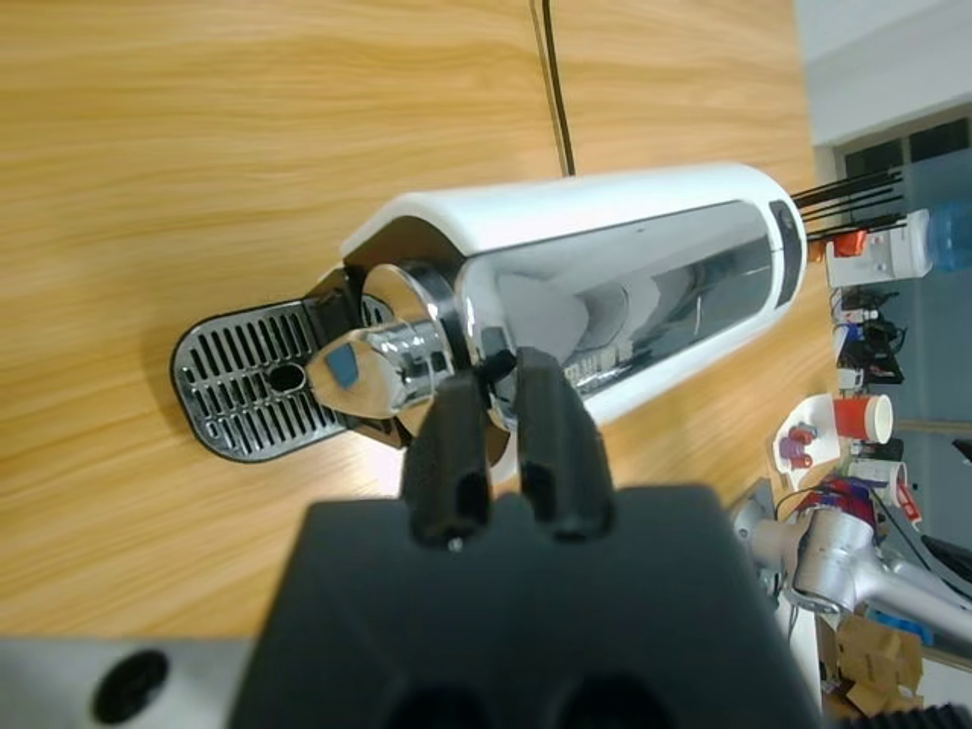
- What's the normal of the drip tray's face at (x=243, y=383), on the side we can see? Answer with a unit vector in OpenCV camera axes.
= (0.57, 0.01, -0.82)
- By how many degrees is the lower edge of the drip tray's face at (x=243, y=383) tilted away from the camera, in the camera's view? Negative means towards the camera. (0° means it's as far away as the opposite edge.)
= 3
